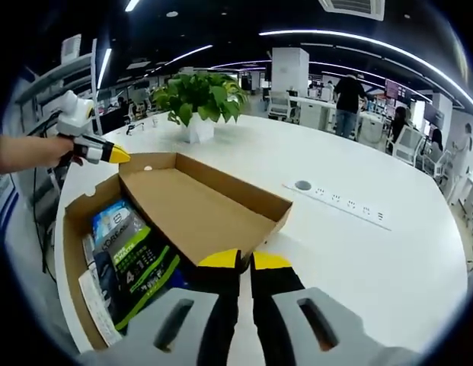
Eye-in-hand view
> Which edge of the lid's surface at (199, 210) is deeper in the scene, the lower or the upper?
Upper.
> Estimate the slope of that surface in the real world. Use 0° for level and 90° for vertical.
17°.
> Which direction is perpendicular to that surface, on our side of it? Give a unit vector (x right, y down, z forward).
x=0.16, y=-0.92, z=-0.36
